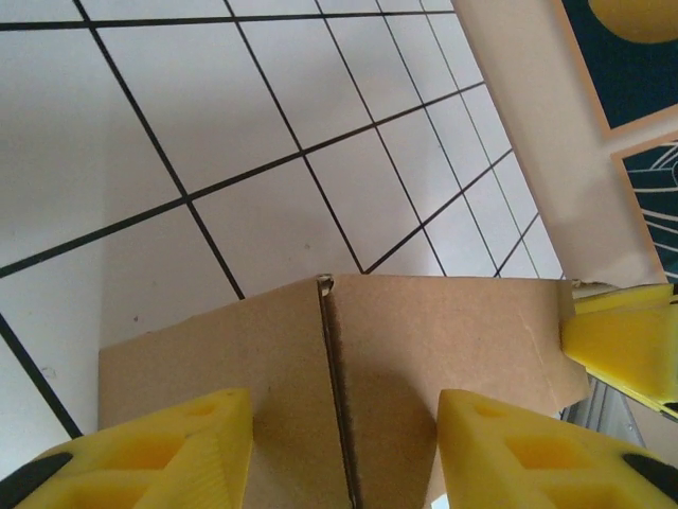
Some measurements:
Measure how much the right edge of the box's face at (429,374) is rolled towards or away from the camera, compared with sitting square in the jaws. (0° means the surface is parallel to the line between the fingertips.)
44° away
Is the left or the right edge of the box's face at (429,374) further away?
right
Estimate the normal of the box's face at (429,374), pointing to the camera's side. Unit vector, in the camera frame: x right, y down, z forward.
[0.69, -0.22, -0.69]
